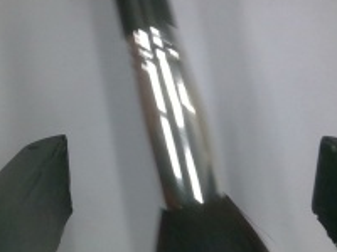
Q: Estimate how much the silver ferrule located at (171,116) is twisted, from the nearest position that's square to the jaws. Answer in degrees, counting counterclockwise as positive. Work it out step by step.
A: Ends: upper (147,26); lower (195,204)
Axis, lower to upper (right, down, forward): (-0.26, -0.96, 0.11)
Fingers: (-0.03, -0.28, 0.96)
Result: 16
